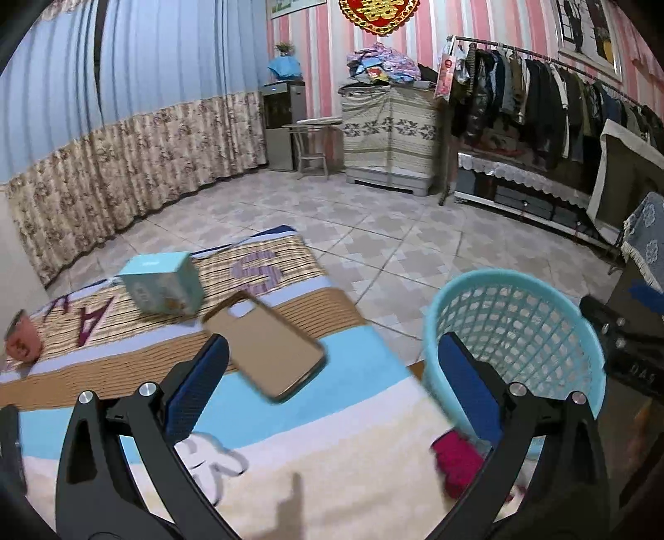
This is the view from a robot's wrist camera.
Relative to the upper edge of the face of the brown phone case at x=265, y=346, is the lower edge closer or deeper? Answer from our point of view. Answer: Closer
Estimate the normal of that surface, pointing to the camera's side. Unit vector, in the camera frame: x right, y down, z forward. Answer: [-0.05, -0.81, -0.58]
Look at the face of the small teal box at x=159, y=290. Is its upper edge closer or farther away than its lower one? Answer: Closer
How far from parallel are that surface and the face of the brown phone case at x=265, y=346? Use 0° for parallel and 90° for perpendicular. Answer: 88°
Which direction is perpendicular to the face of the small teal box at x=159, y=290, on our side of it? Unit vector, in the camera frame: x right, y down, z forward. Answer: [0.01, 0.55, -0.83]
